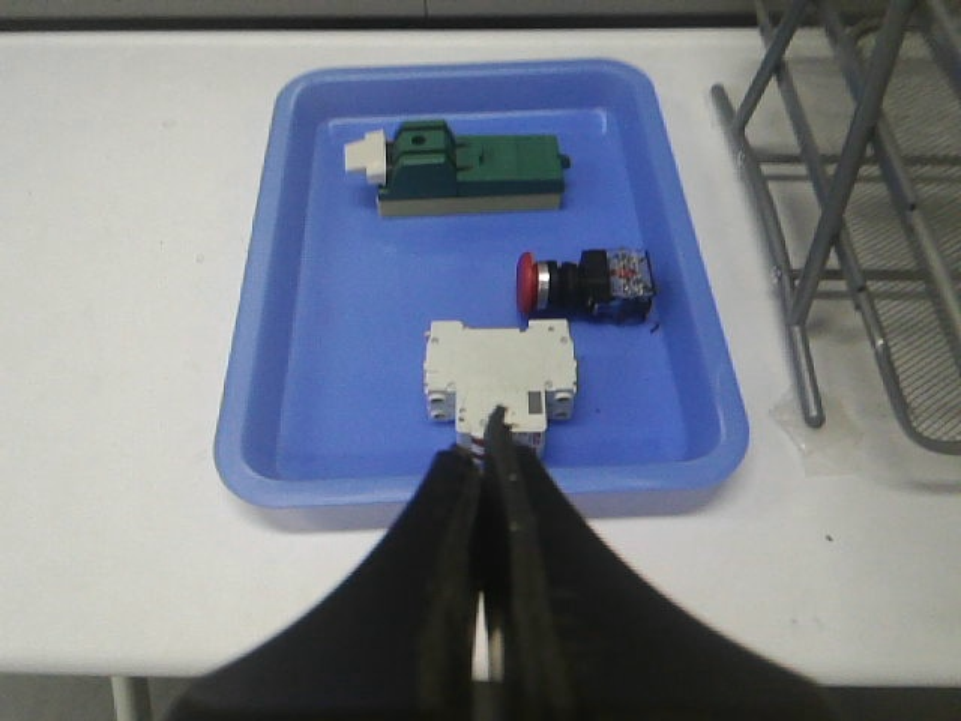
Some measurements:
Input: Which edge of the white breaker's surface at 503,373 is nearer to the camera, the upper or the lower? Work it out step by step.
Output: Normal (right, down, forward): (-0.02, -0.51, -0.86)
Result: the lower edge
